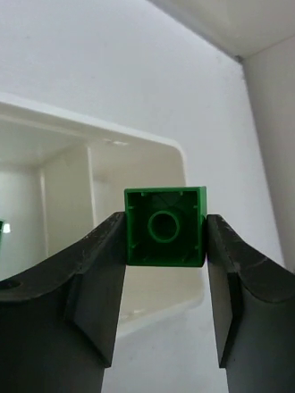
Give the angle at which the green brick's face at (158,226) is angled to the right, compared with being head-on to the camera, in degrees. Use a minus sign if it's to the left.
-10
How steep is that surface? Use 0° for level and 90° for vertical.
60°
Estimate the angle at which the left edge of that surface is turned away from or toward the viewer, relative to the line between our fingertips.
6° away from the viewer
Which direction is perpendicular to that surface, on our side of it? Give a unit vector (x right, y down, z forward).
[-0.21, -0.12, -0.97]
